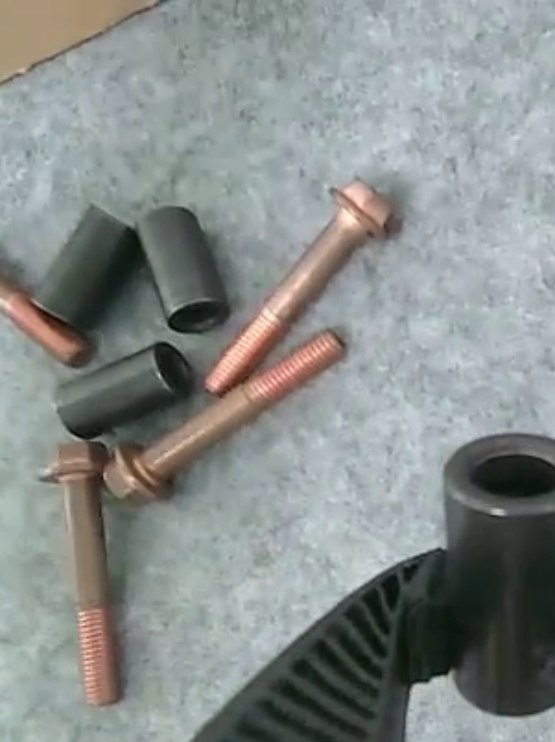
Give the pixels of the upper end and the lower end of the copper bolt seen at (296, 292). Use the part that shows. (378, 193) and (211, 393)
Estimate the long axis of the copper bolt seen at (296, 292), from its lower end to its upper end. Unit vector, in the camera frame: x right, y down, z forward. [0.61, -0.77, -0.20]
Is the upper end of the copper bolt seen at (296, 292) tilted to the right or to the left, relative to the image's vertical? Right
